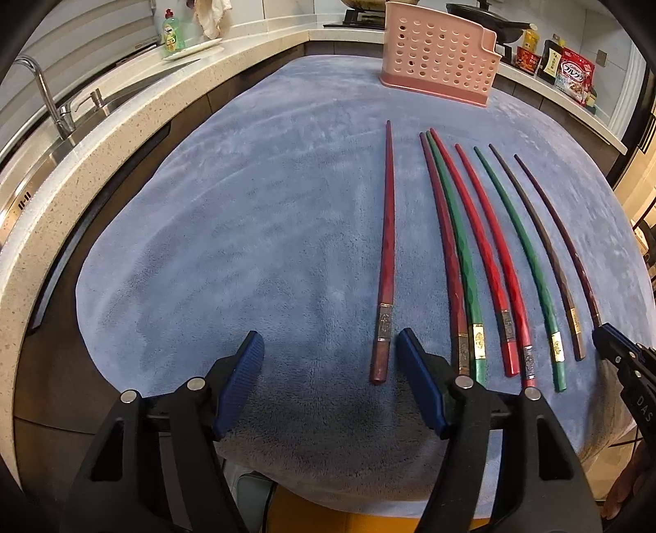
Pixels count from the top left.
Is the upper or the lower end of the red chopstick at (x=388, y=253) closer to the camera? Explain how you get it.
Ends: lower (x=377, y=385); upper (x=387, y=120)
Axis, upper to lower (right, down, forward): [-0.16, 0.85, -0.50]
Result: lower

